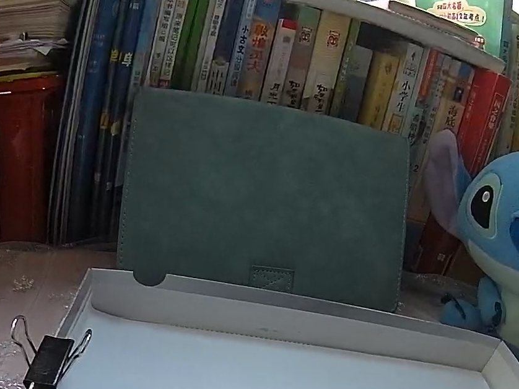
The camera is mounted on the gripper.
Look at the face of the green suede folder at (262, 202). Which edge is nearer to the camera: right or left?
Left.
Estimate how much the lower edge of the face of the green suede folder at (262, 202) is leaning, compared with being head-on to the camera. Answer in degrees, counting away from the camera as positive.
-9
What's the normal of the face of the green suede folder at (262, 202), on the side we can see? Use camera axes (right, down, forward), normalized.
x=0.27, y=-0.17, z=-0.95
